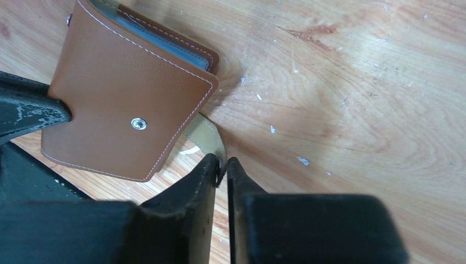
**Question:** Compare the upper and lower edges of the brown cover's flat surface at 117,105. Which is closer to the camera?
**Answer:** the upper edge

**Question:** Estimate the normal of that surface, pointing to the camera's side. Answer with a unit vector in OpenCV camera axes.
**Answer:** x=0.01, y=0.61, z=-0.79

